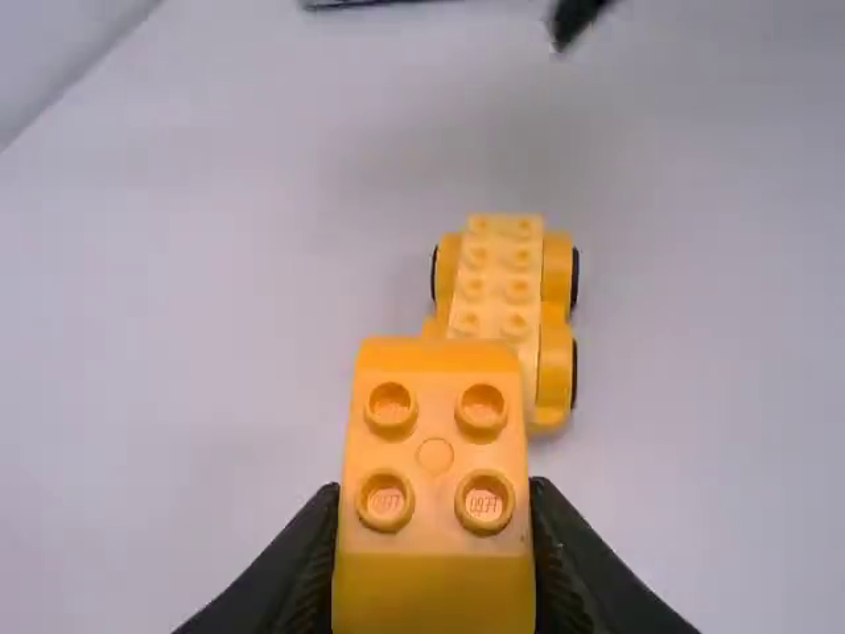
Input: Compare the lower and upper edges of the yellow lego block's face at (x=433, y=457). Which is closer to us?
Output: The lower edge.
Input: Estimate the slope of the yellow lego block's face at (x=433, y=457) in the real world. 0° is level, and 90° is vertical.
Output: 9 deg.
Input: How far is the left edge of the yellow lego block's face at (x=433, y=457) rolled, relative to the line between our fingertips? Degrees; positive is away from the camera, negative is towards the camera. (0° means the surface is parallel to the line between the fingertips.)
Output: 2
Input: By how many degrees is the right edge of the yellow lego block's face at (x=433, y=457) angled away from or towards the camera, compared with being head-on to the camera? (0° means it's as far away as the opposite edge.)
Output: Towards the camera by 3 deg.
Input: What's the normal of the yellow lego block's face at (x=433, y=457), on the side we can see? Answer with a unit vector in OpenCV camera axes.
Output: (-0.07, -0.51, -0.86)
